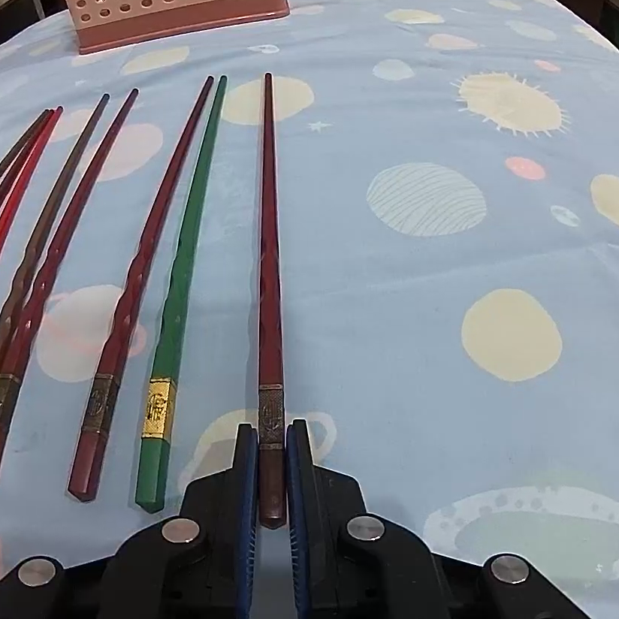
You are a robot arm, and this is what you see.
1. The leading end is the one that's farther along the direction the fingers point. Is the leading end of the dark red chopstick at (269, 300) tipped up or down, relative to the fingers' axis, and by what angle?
Up by 41°.
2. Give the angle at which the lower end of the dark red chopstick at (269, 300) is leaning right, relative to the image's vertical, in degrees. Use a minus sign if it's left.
1
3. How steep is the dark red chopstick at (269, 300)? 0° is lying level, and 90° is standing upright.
1°.
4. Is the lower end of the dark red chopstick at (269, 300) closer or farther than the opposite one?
Closer.
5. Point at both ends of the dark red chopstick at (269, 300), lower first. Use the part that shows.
(273, 527) and (267, 73)
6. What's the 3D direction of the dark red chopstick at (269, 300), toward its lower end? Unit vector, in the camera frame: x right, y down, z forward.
[0.06, 0.80, -0.59]
